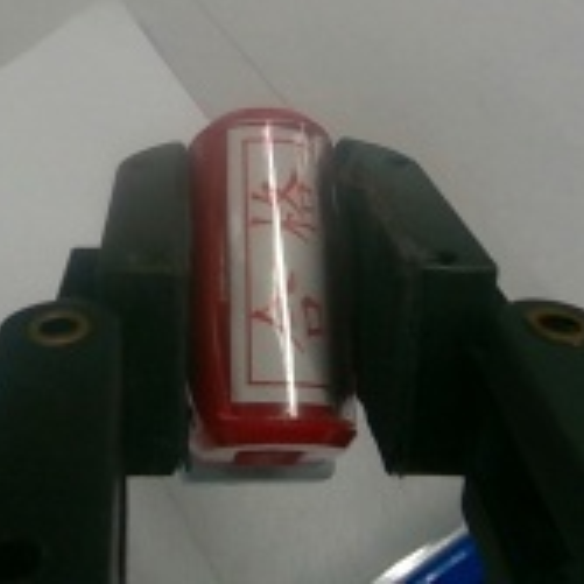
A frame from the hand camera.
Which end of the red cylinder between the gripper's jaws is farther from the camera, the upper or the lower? the upper end
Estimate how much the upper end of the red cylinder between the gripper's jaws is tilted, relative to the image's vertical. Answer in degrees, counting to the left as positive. 3
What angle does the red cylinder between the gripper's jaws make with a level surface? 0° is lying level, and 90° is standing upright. 8 degrees
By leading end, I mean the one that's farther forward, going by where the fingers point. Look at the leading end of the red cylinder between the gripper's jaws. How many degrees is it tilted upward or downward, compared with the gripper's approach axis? 46 degrees upward
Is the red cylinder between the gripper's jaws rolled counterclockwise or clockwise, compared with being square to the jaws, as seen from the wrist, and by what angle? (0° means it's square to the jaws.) 1 degree counterclockwise
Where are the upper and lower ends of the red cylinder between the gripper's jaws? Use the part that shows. x=257, y=110 and x=274, y=467
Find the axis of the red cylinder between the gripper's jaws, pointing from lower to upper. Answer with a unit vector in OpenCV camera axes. x=-0.05, y=-0.96, z=0.28
